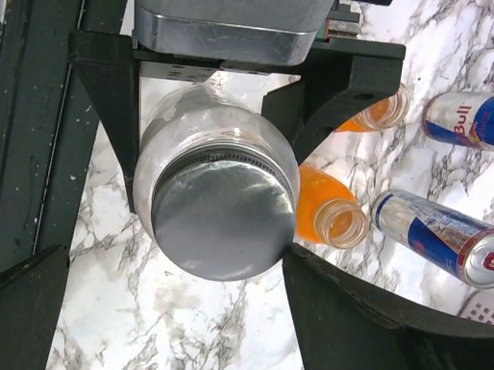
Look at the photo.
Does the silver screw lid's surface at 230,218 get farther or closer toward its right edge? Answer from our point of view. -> farther
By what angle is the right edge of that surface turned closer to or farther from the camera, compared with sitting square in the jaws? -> farther by 2 degrees
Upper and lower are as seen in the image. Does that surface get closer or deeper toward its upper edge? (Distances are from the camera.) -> closer
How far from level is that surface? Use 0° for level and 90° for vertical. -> 7 degrees
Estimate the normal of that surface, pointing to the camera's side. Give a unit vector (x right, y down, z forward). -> (0.17, 0.32, -0.93)
